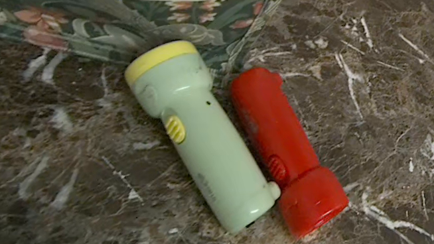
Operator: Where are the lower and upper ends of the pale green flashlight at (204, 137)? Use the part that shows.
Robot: (253, 221) and (152, 49)
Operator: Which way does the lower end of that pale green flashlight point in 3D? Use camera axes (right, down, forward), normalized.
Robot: (0.50, 0.86, -0.15)
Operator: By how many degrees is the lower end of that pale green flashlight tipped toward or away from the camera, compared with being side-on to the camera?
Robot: Toward by 8°
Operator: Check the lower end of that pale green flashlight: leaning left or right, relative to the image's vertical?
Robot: Right
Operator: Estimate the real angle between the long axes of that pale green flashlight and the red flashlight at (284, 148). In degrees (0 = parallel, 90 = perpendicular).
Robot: 15°
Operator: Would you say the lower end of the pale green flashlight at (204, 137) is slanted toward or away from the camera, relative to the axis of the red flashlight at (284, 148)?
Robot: Away
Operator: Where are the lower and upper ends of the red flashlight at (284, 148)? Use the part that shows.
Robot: (324, 224) and (245, 71)
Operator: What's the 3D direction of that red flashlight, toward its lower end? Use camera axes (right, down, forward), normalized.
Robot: (0.40, 0.83, -0.38)
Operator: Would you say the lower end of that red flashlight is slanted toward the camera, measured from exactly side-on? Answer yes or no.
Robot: Yes
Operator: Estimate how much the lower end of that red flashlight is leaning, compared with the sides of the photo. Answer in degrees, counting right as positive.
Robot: 27
